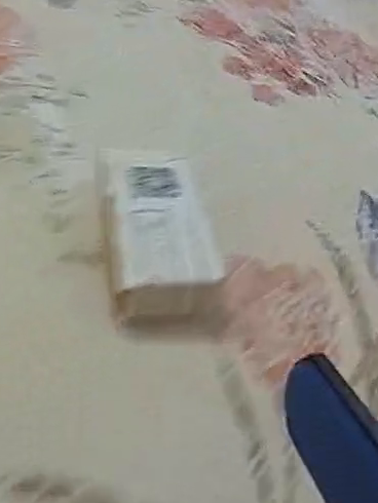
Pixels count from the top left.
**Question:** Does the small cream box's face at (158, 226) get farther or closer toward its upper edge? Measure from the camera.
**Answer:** Farther

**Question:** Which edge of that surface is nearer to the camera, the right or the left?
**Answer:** Left

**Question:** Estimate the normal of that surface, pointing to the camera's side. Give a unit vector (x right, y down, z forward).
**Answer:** (0.19, -0.68, -0.70)

